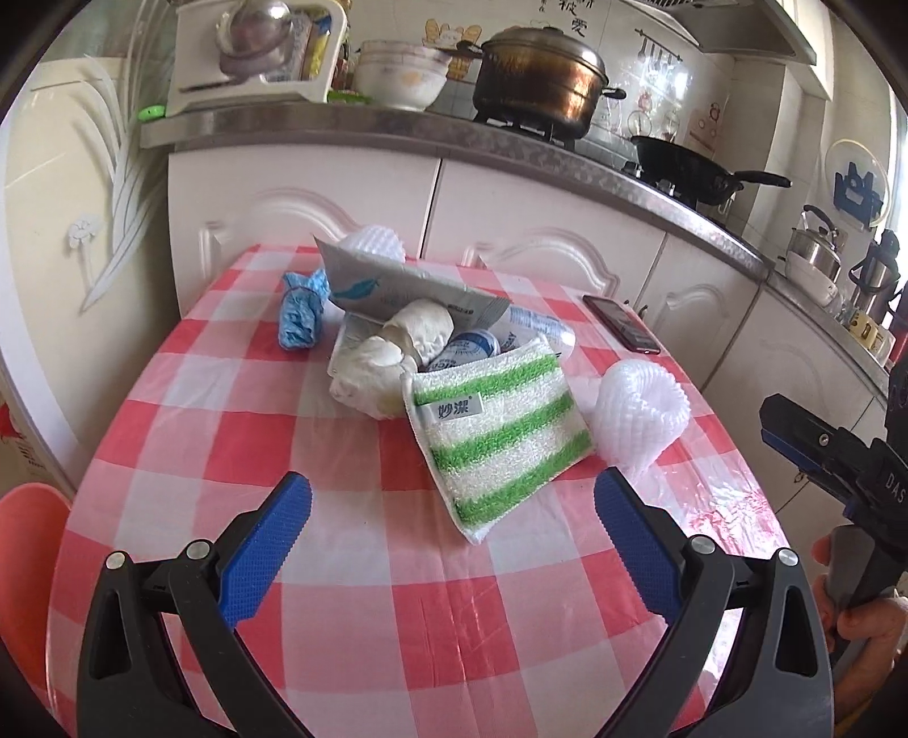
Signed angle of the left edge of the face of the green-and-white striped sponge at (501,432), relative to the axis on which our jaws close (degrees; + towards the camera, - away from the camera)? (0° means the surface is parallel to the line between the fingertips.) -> 32
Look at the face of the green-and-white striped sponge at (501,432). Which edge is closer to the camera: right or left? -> the left edge
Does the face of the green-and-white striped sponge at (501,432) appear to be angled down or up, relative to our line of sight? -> up
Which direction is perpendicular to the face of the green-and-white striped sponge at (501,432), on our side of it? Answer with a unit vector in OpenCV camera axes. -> x=0.54, y=-0.33, z=-0.77
